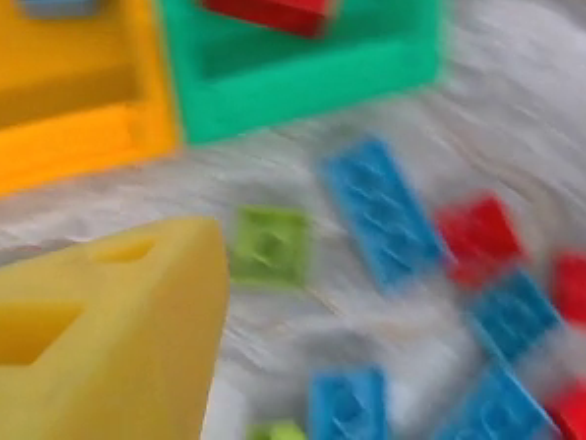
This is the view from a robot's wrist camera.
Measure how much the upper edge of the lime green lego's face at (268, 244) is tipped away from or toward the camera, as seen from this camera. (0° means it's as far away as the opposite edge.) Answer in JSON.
{"direction": "away", "degrees": 4}
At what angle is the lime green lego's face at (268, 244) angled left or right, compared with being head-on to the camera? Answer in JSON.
{"direction": "right", "degrees": 1}
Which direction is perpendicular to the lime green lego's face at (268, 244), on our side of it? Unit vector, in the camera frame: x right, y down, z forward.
x=0.04, y=-0.10, z=-0.99
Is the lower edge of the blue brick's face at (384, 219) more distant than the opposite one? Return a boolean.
False
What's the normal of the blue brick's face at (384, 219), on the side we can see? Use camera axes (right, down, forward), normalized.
x=0.00, y=-0.15, z=-0.99
